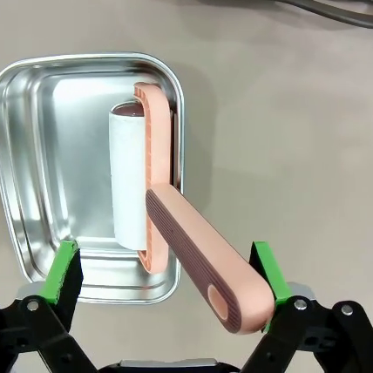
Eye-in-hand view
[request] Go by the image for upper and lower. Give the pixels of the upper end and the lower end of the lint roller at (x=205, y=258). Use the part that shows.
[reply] (x=151, y=185) and (x=259, y=330)
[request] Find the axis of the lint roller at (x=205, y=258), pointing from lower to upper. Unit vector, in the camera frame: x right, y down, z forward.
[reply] x=-0.37, y=-0.39, z=0.84
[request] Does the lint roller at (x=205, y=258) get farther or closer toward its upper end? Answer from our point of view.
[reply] Farther
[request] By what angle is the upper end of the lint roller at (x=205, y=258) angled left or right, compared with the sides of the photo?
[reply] Left by 37 degrees
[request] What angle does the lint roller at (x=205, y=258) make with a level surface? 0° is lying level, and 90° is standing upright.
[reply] 70 degrees
